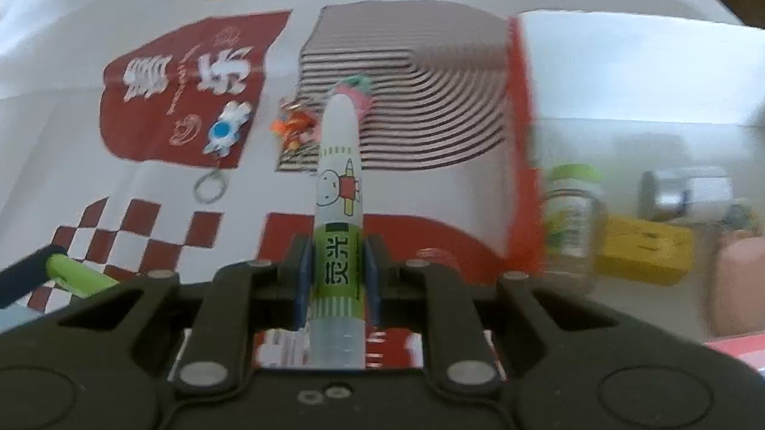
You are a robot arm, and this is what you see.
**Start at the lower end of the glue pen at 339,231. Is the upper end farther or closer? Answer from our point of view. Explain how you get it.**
Ends: upper 337,93; lower 340,368
Axis, lower to upper (right, down, forward): (-0.06, -0.86, 0.51)
Result: Farther

